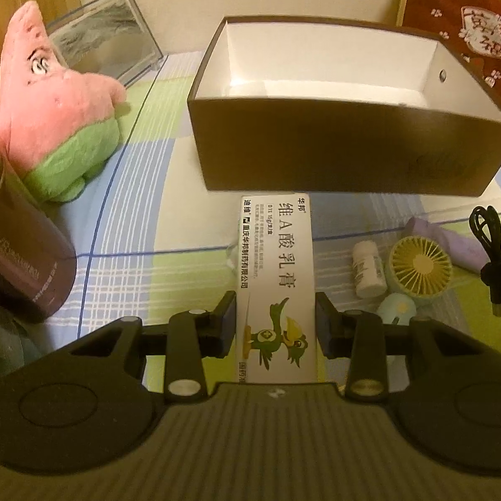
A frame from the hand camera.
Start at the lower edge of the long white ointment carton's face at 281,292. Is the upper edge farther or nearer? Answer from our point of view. farther
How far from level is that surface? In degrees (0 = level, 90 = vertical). 5 deg
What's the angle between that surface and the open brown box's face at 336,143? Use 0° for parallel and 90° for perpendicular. 86 deg
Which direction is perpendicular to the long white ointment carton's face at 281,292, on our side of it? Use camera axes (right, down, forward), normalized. [-0.08, -0.41, -0.91]
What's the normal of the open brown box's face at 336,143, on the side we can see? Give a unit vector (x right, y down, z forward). [-0.04, 0.88, -0.47]
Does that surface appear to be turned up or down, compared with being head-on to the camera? down
